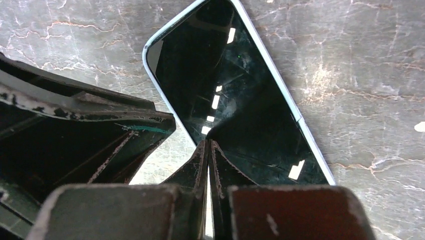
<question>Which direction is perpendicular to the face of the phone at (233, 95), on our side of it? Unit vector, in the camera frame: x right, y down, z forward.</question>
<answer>(-0.27, 0.32, -0.91)</answer>
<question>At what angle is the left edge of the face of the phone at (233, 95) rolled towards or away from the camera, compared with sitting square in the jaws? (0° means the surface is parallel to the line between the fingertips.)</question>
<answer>Away by 16 deg.</answer>
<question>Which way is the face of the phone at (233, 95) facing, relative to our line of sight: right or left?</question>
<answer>Left.</answer>
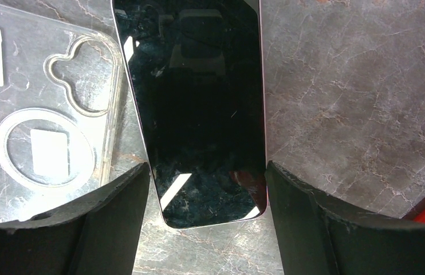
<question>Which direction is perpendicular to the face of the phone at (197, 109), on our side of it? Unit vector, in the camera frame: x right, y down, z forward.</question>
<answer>(0.06, 0.35, -0.94)</answer>
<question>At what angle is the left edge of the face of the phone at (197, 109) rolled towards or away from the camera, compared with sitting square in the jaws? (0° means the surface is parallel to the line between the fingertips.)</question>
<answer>Towards by 3 deg.</answer>
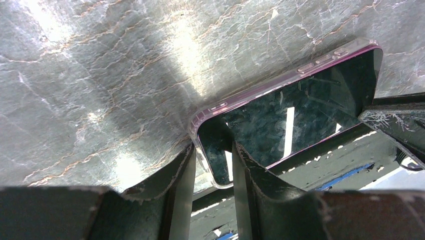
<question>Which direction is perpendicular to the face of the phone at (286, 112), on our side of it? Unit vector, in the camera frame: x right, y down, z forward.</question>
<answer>(0.35, 0.51, -0.79)</answer>
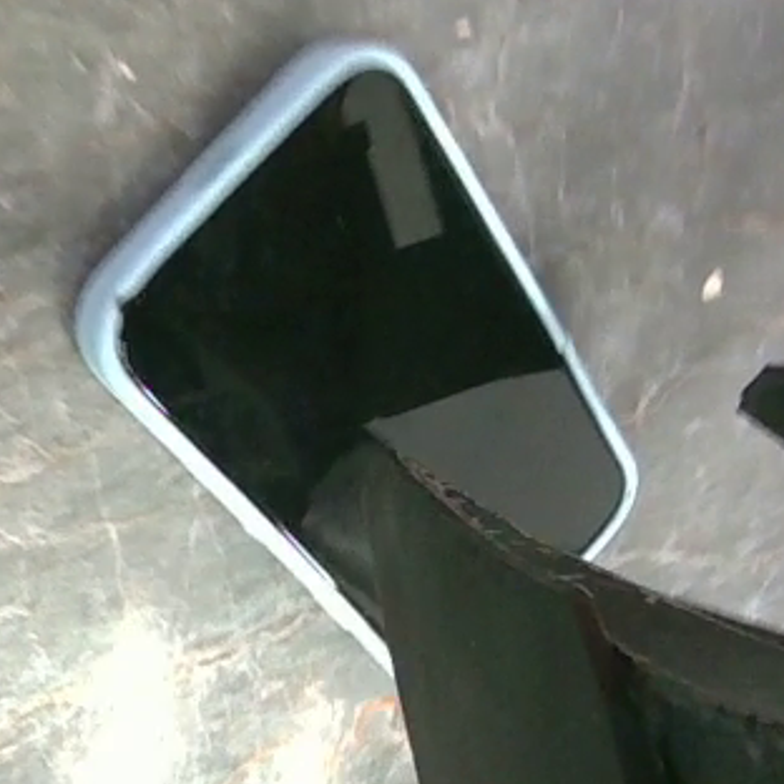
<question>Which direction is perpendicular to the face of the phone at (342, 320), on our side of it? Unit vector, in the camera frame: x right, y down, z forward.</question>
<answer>(0.63, 0.37, -0.68)</answer>
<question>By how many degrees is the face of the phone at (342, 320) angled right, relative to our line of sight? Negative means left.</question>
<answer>40</answer>
